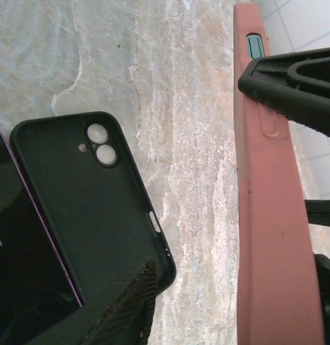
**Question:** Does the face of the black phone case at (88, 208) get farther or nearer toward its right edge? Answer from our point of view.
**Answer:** Farther.

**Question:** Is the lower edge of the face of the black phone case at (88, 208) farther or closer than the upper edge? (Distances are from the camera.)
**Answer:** Closer.

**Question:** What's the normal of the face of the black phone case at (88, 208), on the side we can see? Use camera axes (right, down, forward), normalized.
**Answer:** [0.61, -0.26, -0.75]

